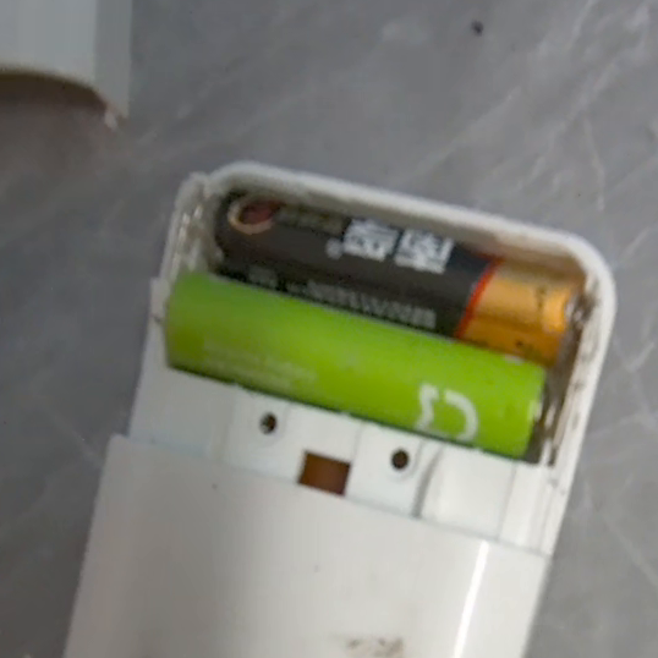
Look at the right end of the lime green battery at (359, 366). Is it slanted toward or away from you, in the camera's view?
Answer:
Toward.
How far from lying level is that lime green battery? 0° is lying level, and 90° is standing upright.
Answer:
1 deg.
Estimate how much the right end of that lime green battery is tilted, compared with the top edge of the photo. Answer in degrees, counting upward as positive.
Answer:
-16
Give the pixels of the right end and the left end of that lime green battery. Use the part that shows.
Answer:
(540, 418) and (166, 311)
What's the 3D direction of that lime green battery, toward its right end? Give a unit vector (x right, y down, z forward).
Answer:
(0.92, 0.22, -0.31)
